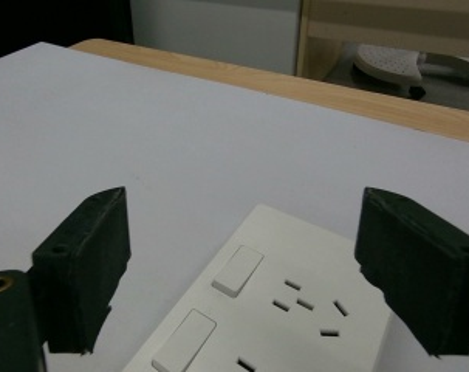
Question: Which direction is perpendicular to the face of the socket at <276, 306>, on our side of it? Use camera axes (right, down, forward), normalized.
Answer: x=-0.01, y=-0.75, z=-0.66

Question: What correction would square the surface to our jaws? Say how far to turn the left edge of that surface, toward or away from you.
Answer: Turn it toward me by 4°.

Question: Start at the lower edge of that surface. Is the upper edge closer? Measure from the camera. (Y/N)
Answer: N

